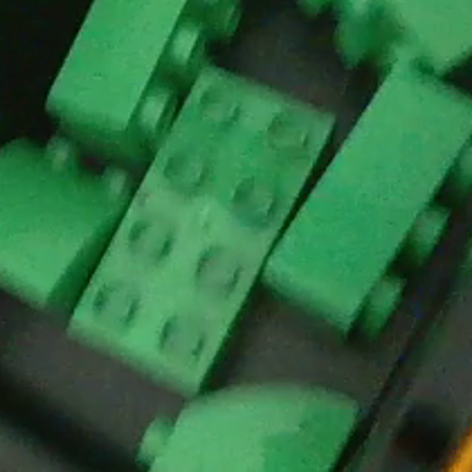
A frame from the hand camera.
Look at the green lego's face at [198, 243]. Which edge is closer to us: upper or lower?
the lower edge
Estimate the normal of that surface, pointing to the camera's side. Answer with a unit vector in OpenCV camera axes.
x=-0.07, y=-0.24, z=-0.97
